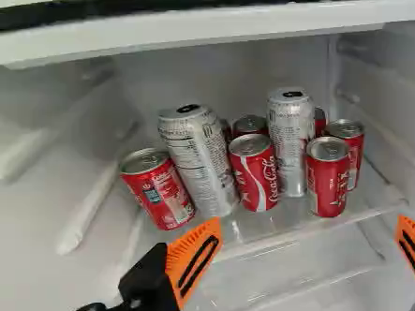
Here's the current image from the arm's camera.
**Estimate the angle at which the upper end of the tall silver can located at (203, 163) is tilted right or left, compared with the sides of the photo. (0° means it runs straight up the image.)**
Left by 18°

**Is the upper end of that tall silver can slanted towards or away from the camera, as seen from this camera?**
Towards

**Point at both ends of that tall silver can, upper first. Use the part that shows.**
(185, 105) and (220, 217)

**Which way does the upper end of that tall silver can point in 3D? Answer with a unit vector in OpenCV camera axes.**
[-0.22, -0.86, -0.45]

